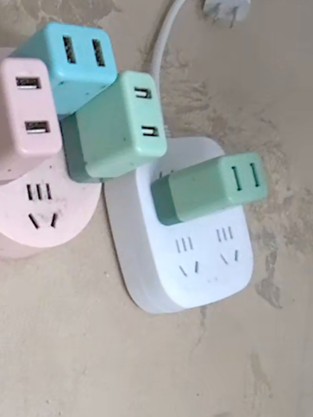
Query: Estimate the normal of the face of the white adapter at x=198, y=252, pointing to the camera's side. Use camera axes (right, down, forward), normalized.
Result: (0.75, -0.25, -0.61)
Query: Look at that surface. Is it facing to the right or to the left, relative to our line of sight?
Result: right
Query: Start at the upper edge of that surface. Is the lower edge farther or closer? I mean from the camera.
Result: closer
